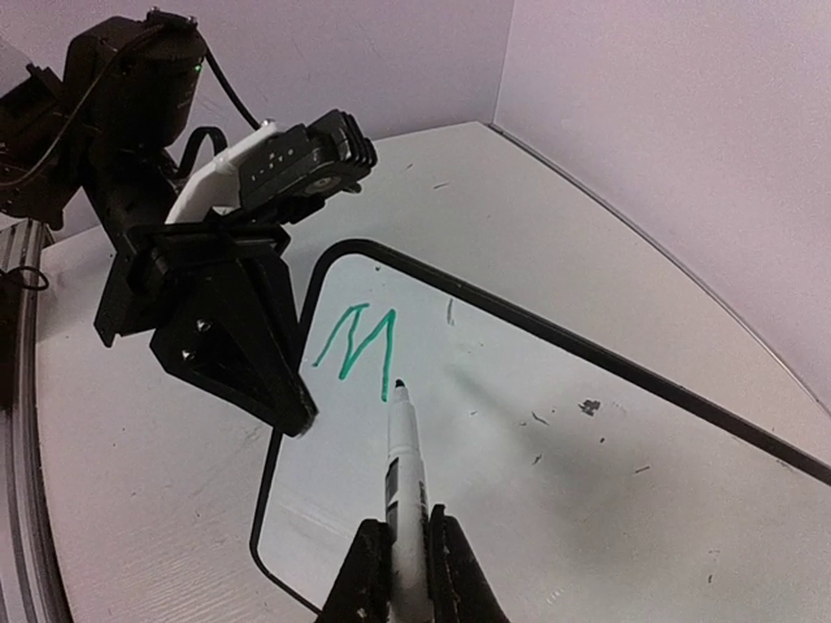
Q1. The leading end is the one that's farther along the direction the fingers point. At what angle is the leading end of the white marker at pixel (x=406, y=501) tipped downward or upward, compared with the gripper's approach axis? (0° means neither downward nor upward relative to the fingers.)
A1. down by 4°

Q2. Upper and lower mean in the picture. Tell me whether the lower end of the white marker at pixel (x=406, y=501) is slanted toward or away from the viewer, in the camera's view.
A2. toward

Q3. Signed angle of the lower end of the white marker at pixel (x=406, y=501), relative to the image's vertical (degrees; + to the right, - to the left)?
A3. 2

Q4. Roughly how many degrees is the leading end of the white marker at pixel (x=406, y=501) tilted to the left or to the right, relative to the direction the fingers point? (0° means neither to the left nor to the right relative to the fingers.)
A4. left by 1°

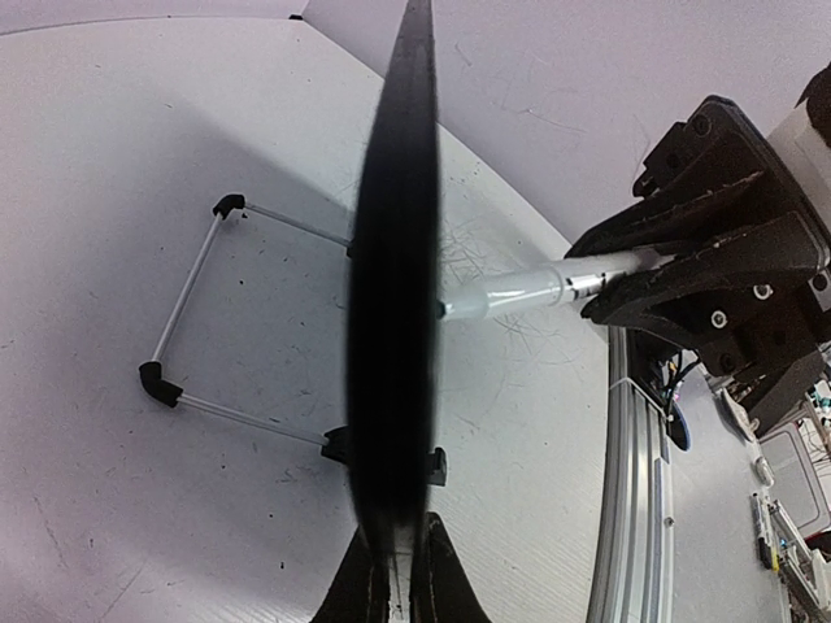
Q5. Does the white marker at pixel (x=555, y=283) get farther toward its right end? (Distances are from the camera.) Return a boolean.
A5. true

